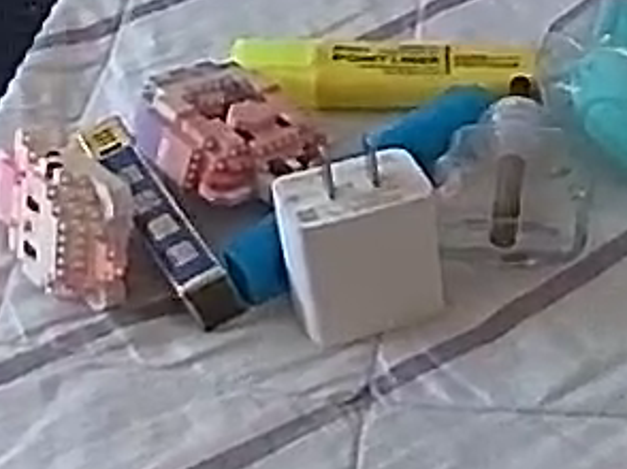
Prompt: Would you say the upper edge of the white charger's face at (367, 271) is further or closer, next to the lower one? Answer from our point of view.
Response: closer

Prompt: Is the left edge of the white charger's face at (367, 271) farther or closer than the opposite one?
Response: closer

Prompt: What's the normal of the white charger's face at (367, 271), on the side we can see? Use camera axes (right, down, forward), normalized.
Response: [0.31, 0.62, -0.72]

